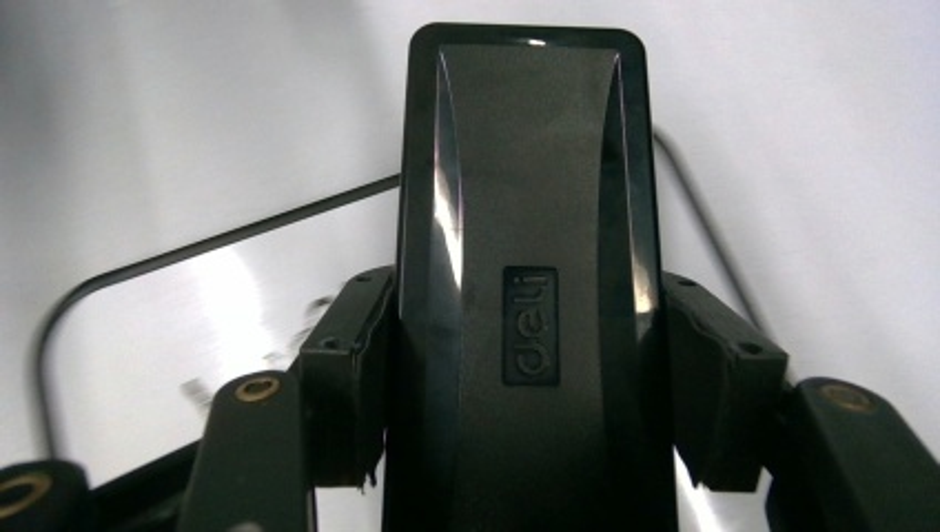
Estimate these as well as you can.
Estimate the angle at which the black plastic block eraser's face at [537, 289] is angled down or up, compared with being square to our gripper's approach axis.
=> 29° up
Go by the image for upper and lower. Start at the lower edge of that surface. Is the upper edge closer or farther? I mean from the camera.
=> Farther
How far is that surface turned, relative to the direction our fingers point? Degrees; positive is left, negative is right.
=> 2
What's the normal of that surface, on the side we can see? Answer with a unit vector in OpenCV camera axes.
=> x=-0.02, y=-0.19, z=-0.98
